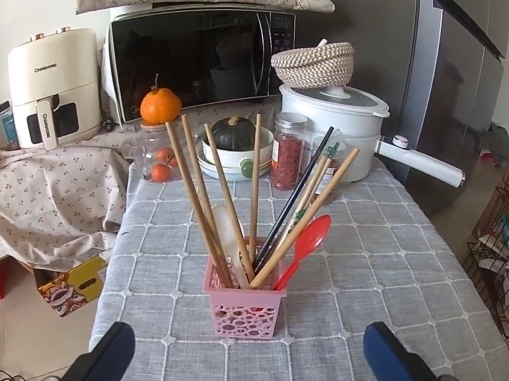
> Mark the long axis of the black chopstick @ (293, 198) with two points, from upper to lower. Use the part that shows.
(332, 126) and (254, 270)
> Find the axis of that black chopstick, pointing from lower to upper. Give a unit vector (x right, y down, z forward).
(0.43, -0.87, -0.23)
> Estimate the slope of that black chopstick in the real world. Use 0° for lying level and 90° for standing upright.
60°.
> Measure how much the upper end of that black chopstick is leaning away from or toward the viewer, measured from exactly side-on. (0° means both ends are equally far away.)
Toward by 12°.
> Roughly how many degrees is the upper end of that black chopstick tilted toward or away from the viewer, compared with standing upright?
Away by 22°.
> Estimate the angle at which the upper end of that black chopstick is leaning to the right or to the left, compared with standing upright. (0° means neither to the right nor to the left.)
Right by 22°.
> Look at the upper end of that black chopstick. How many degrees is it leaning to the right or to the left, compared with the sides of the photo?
Right by 29°.
